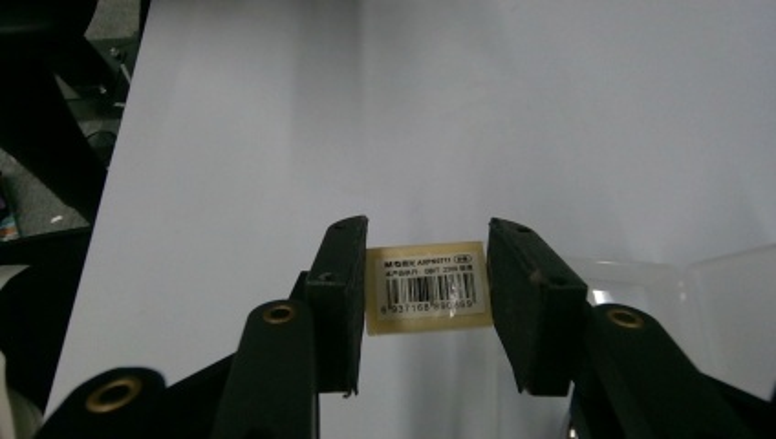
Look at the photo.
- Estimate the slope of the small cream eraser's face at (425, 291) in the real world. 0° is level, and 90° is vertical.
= 17°
